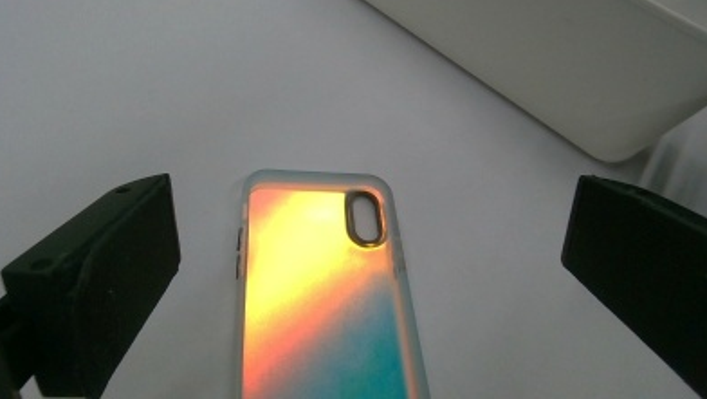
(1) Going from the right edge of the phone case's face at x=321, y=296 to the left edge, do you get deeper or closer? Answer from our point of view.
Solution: closer
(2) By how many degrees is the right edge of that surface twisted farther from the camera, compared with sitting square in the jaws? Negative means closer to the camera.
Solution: 12
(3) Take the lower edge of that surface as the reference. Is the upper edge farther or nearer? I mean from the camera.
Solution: farther
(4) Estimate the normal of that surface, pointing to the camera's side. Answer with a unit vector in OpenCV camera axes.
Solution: (0.25, -0.53, -0.81)
